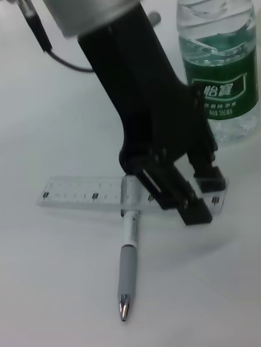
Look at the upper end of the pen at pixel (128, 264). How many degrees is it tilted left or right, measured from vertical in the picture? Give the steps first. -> Ends: upper (132, 210); lower (124, 321)
Result: 4° right
